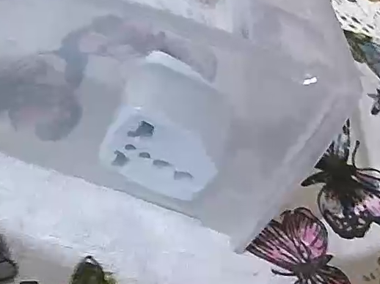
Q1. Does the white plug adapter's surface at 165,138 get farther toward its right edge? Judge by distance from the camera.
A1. no

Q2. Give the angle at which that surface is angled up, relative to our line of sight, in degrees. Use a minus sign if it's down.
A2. -47

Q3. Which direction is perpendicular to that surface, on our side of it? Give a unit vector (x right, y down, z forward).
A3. [-0.16, 0.72, -0.67]

